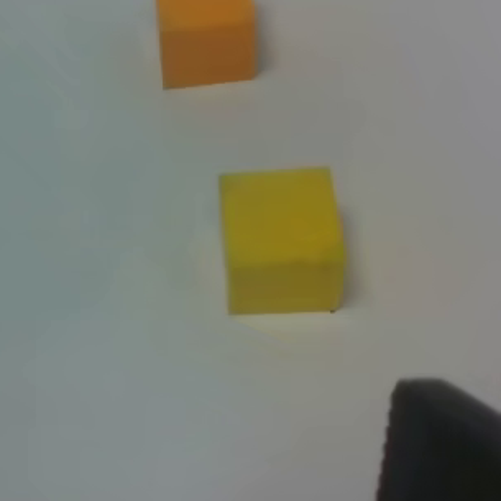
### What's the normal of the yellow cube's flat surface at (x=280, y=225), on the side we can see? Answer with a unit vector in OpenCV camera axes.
(0.01, -0.54, -0.84)

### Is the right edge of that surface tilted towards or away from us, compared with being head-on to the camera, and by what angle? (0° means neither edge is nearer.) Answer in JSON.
{"direction": "away", "degrees": 2}

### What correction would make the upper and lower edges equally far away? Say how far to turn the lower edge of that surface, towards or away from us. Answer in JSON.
{"turn": "away", "degrees": 34}

